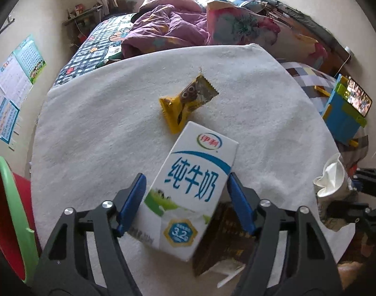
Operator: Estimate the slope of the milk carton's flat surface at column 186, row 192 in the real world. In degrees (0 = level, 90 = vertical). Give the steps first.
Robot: Normal (right, down, forward): x=0.09, y=-0.45, z=-0.89
Up: x=0.07, y=-0.38, z=-0.92
Result: 5°.
